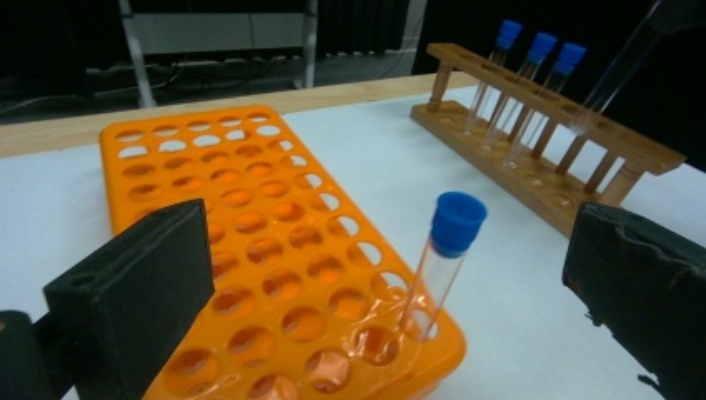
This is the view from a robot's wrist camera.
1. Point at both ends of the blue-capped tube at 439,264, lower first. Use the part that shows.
409,336 and 468,194
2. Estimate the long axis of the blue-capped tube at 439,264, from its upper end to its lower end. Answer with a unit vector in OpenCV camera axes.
(-0.12, 0.76, 0.63)
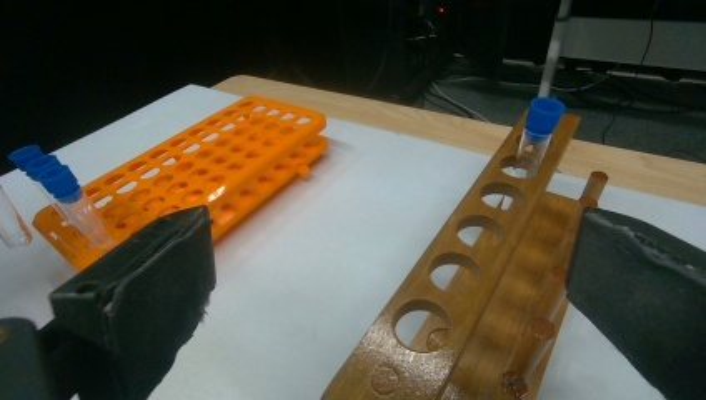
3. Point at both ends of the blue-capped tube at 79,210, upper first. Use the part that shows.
49,168 and 107,249
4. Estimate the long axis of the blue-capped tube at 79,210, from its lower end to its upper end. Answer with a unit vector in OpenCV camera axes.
(0.02, -0.72, -0.69)
